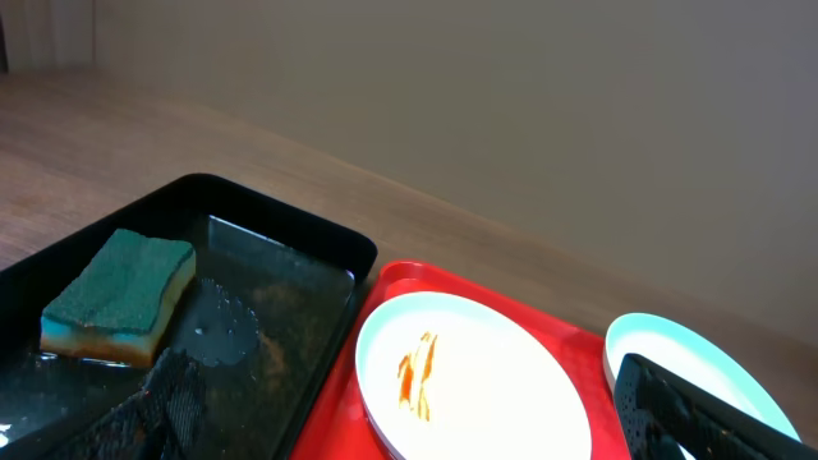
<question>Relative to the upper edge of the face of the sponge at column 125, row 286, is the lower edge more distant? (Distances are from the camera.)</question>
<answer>no</answer>
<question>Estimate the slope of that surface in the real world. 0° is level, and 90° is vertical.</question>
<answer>4 deg</answer>
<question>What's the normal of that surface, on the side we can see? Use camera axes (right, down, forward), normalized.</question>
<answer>(0.36, -0.79, -0.50)</answer>
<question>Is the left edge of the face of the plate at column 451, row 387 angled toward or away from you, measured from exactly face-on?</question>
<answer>toward me</answer>
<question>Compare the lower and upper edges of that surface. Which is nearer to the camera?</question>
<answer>the lower edge</answer>
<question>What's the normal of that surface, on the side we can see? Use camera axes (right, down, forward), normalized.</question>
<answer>(0.34, -0.80, -0.50)</answer>
